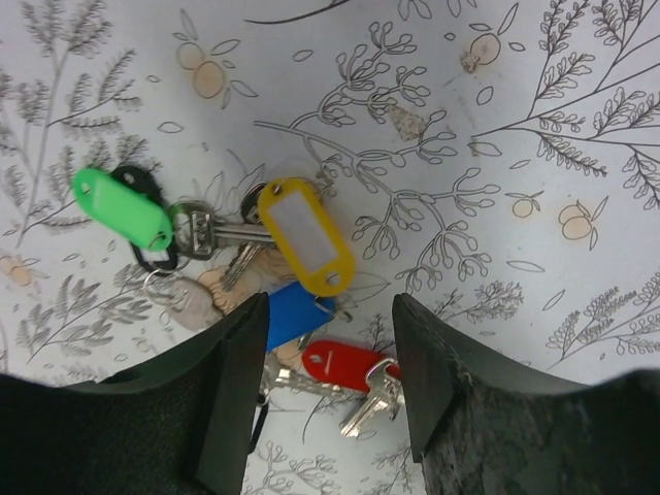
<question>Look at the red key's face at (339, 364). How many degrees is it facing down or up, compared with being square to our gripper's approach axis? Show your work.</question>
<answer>Normal (right, down, forward): (-0.20, 0.34, -0.92)
Fingers: (0.01, -0.76, 0.65)
Result: Up by 29 degrees.</answer>
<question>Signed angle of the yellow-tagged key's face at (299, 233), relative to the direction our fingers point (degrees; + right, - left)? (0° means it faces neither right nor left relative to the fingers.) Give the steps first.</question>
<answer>Normal (right, down, forward): (-0.08, 0.17, -0.98)
Fingers: (0.01, -0.76, 0.65)
Result: -5</answer>
